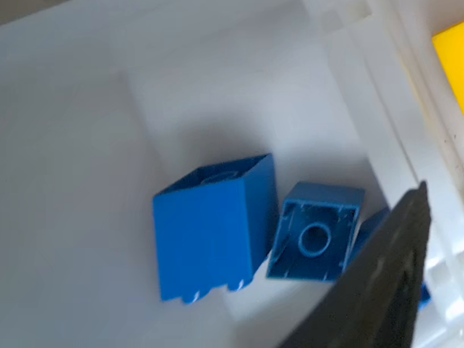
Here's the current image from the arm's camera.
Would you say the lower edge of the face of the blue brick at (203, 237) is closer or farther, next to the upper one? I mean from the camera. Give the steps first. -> Normal (right, down, forward): [-0.39, 0.29, -0.87]
Result: Farther
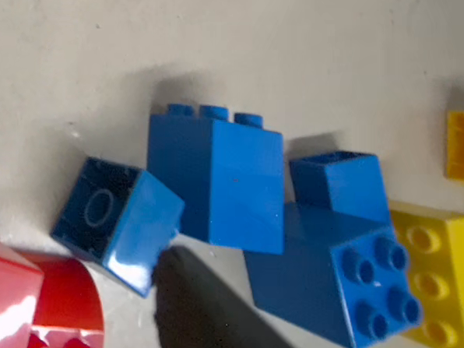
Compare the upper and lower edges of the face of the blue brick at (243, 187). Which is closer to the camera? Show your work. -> Normal (right, down, forward): [0.72, 0.09, -0.69]
Result: Upper
